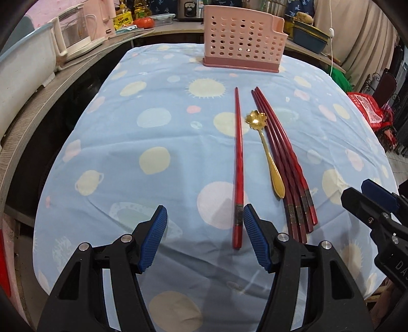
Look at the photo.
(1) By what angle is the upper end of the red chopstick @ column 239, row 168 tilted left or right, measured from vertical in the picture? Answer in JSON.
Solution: {"direction": "none", "degrees": 0}
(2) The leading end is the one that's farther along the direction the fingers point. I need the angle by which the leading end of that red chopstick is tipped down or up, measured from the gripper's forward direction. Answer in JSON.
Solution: {"direction": "up", "degrees": 43}
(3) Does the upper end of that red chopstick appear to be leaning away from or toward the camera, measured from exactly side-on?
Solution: away
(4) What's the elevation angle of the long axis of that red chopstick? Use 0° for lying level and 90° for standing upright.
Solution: 1°
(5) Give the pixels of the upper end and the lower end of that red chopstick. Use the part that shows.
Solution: column 236, row 87 and column 236, row 249
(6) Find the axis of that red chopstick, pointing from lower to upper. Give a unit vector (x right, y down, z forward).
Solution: [0.12, -0.84, 0.53]
